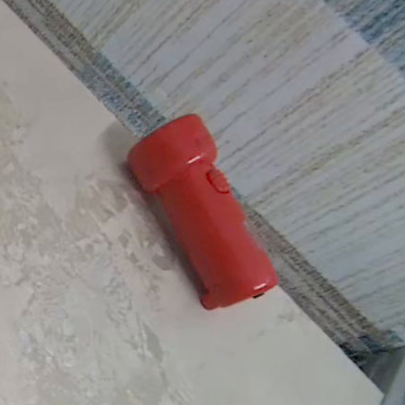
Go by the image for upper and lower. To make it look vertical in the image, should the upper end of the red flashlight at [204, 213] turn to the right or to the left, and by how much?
Turn it 26 deg to the right

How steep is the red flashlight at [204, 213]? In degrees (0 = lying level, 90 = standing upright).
5 deg

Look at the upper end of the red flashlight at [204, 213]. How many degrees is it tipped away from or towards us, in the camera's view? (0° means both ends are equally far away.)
5 deg away from us

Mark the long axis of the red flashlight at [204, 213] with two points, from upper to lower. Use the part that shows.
[162, 126] and [246, 301]

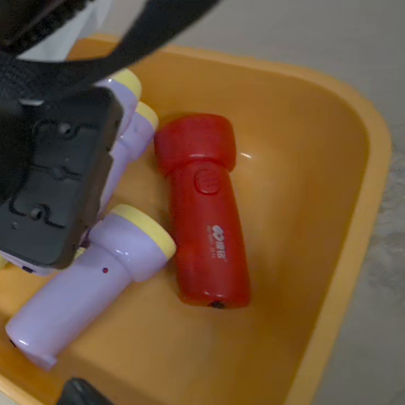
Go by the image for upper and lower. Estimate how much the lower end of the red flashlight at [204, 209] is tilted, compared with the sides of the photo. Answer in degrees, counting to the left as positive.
-7

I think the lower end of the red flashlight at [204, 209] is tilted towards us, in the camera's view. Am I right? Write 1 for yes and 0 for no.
1

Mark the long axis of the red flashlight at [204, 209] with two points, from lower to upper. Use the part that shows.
[216, 307] and [192, 115]

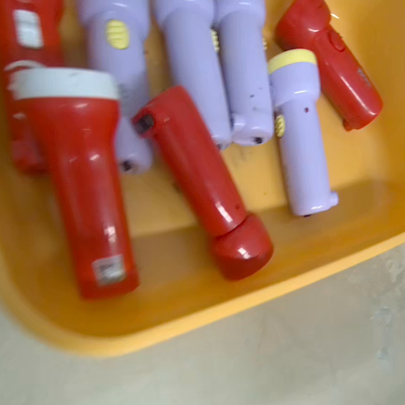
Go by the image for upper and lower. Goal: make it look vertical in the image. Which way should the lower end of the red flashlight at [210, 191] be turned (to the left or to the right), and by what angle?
Turn it 30 deg to the left

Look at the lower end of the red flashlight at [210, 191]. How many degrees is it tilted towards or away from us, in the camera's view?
8 deg away from us

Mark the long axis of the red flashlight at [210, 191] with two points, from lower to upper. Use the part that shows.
[256, 271] and [157, 96]

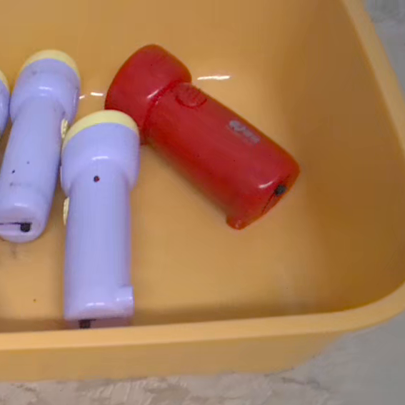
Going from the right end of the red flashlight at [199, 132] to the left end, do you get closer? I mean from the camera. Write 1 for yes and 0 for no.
0

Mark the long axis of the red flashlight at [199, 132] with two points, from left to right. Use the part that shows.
[124, 62] and [275, 204]

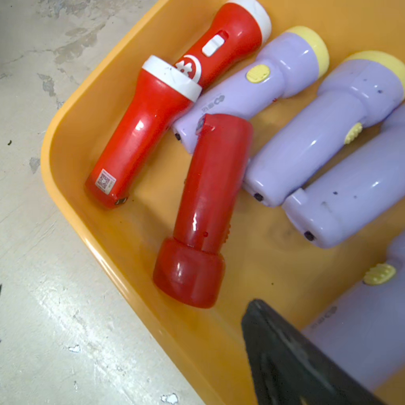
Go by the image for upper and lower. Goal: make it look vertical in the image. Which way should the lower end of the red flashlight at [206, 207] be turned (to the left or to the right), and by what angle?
Turn it 15 deg to the right

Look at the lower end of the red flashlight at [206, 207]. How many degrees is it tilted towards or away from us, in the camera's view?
0 deg

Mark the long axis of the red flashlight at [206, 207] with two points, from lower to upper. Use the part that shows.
[181, 301] and [230, 115]

